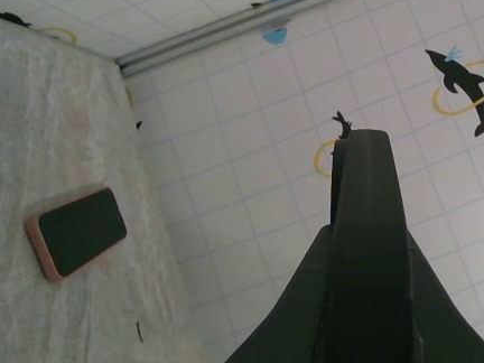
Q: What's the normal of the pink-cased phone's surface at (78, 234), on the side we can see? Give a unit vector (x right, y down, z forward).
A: [0.90, -0.34, -0.27]
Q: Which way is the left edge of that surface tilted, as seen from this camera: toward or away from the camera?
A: Toward.
